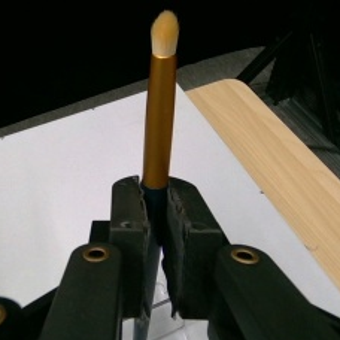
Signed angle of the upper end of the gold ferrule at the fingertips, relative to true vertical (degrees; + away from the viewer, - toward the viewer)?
31
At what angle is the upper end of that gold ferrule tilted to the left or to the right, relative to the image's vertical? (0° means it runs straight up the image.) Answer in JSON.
{"direction": "right", "degrees": 5}
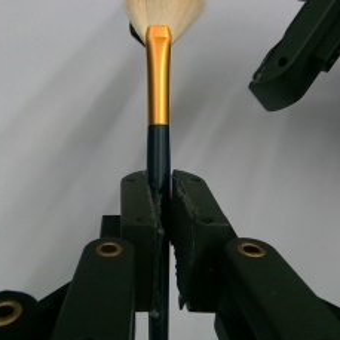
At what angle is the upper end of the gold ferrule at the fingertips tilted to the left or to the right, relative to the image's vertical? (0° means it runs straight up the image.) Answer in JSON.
{"direction": "none", "degrees": 0}
